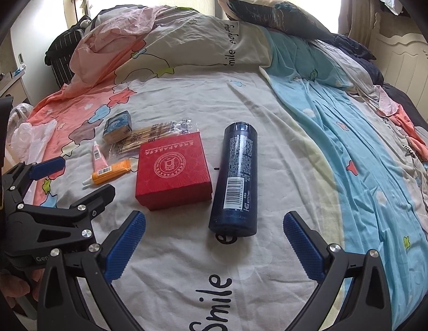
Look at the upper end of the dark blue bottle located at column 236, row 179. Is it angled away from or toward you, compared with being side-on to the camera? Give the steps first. Ends: upper column 240, row 122; lower column 231, row 236
Axis, lower to upper (right, down, forward): [0.14, -0.78, 0.60]
Result: Away.
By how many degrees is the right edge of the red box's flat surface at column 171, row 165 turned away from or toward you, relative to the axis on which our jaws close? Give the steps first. Normal (right, down, forward): [-0.05, -0.61, -0.79]
Line between the fingertips: [1.00, 0.00, 0.00]
Result: 3° toward.
